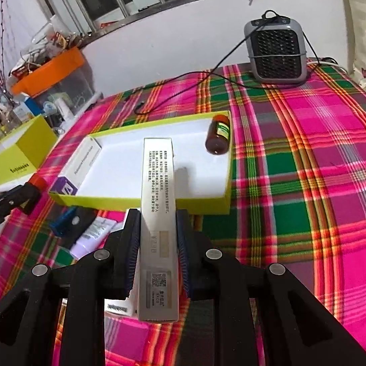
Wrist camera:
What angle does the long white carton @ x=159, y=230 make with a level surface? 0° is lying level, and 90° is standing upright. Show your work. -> Ends: upper x=158, y=138; lower x=159, y=322
Axis, lower to upper (right, down, forward): x=-0.07, y=-0.85, z=0.52
Up: x=-0.29, y=-0.63, z=-0.72
Result: 10 degrees
